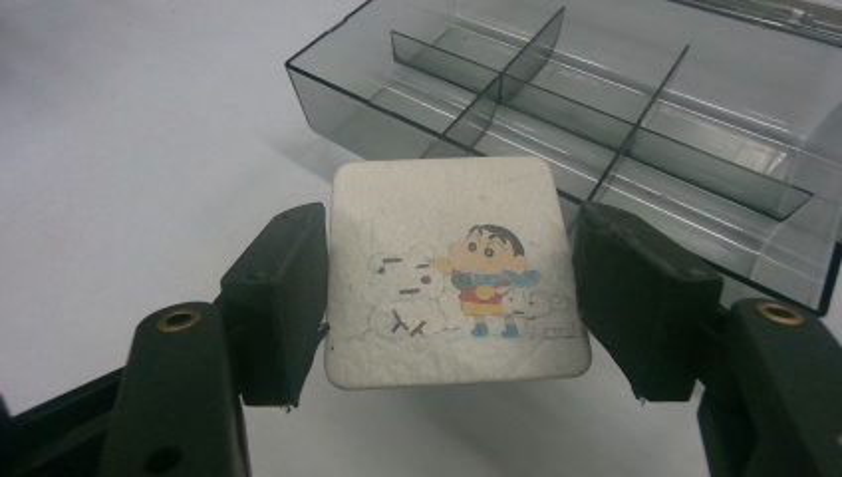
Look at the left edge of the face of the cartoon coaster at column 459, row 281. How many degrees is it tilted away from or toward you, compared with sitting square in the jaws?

0°.

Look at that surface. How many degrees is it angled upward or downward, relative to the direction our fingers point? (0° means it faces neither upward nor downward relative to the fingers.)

43° up.

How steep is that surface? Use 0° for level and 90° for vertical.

8°.

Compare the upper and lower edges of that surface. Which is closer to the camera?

Lower.

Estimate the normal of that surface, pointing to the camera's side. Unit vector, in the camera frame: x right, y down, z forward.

x=0.01, y=-0.43, z=-0.90

